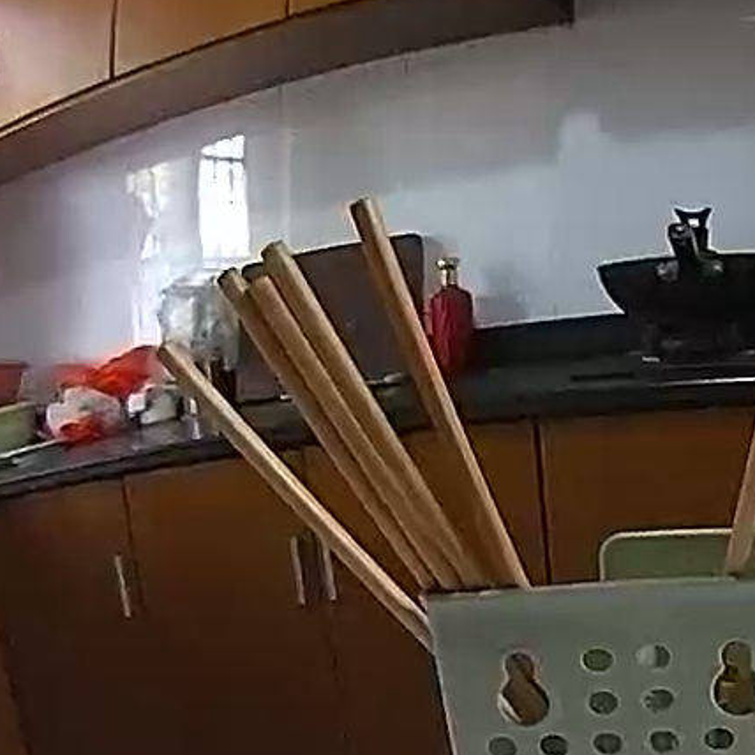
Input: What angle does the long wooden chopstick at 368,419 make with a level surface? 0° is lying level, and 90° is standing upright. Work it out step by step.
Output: Ends: upper 272,244; lower 471,592
Axis, lower to upper (right, down, forward): x=-0.48, y=-0.83, z=-0.29
Up: x=-0.11, y=-0.99, z=-0.02
Result: 62°.
